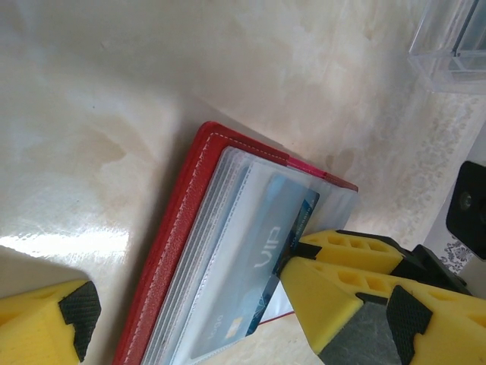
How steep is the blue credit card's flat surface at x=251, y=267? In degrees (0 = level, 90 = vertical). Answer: 2°.
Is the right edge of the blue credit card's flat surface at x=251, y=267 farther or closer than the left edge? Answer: Farther.
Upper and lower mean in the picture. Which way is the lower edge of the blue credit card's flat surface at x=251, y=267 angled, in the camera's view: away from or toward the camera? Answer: Away from the camera.
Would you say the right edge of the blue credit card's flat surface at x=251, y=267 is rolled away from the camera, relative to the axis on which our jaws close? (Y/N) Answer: Y
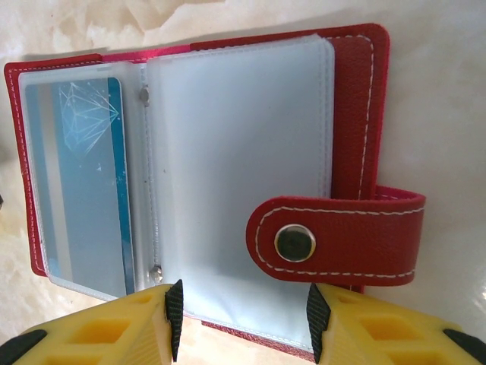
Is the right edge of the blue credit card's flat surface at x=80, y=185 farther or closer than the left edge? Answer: Closer.
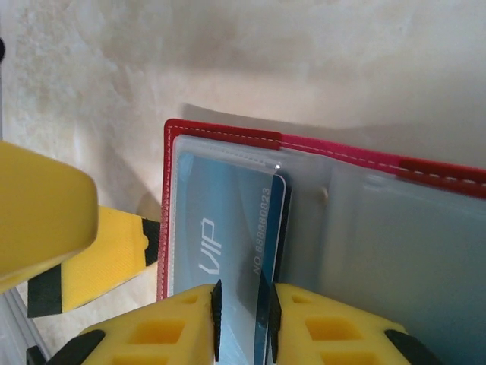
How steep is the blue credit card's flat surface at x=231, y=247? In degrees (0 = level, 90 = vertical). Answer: 1°.
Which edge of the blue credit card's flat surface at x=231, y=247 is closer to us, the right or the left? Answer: The right edge.
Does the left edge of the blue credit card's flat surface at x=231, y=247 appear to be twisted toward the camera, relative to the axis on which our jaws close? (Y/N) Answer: N
